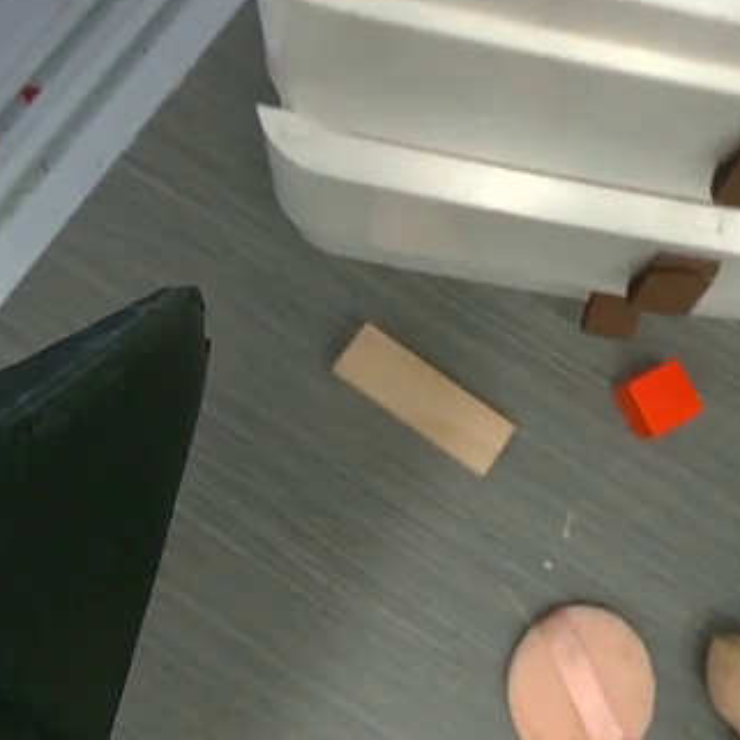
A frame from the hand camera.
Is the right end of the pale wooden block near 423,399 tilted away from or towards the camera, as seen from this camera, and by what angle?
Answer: 0°
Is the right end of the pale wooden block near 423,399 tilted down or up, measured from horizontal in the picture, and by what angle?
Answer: 35° down
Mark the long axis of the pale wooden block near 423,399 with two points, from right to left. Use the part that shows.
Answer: 500,453 and 347,345
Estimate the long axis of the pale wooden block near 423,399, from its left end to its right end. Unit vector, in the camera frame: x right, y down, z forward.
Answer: x=0.81, y=0.58, z=-0.06
